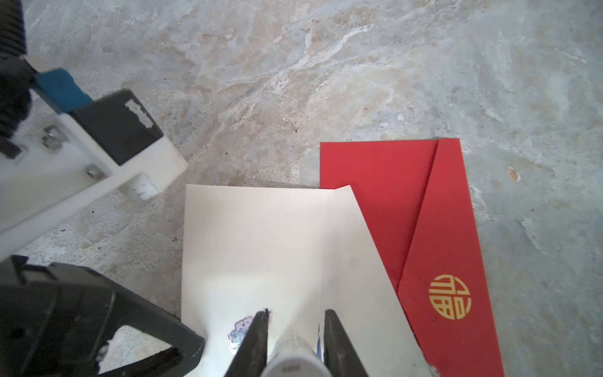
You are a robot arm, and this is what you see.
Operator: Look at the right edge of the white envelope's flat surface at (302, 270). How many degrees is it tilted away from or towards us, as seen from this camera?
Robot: 1° towards us
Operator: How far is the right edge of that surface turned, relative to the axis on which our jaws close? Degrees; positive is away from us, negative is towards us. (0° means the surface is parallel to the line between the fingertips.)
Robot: -4
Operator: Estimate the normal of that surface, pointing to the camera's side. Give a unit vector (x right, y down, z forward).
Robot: [-0.02, -0.35, -0.94]
